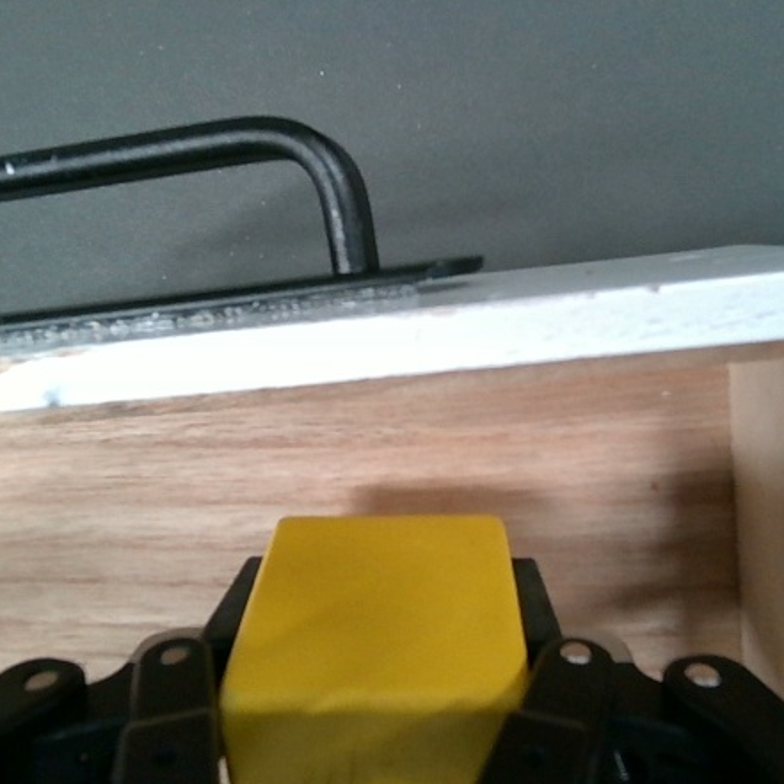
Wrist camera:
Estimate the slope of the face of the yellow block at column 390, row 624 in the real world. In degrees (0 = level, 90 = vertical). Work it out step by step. Normal (right, down, forward): x=-0.01, y=-0.89, z=-0.46
Up: x=-0.14, y=0.27, z=-0.95
Result: 78 degrees.
